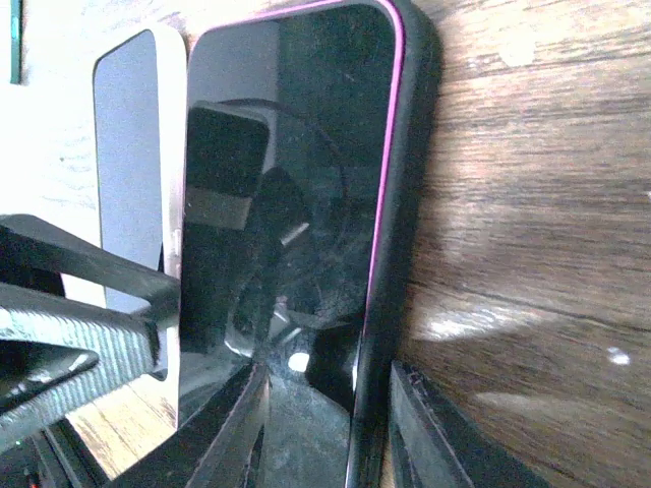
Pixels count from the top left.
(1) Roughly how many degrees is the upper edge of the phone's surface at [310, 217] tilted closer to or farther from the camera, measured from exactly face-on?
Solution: 2 deg closer
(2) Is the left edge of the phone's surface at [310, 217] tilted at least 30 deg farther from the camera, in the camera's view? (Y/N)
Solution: Y
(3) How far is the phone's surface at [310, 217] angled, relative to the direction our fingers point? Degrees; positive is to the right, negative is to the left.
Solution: -42
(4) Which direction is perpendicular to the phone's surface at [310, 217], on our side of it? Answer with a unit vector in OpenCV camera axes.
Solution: [-0.65, 0.08, -0.75]
